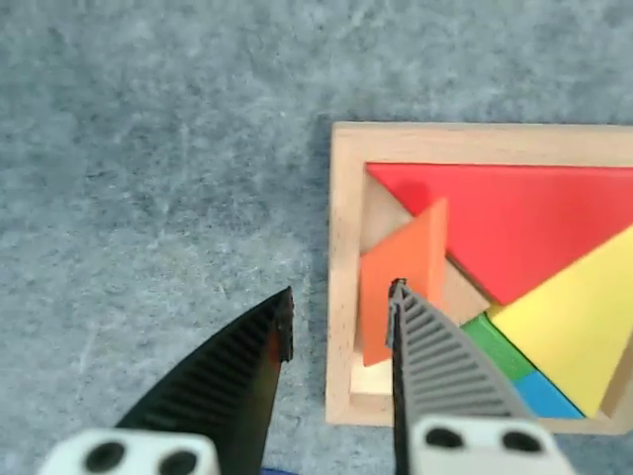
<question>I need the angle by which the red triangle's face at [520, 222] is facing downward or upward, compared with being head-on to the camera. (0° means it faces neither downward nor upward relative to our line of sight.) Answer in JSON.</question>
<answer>{"direction": "down", "degrees": 28}</answer>
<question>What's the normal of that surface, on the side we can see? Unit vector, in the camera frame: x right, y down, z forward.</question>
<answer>(-0.04, 0.47, -0.88)</answer>
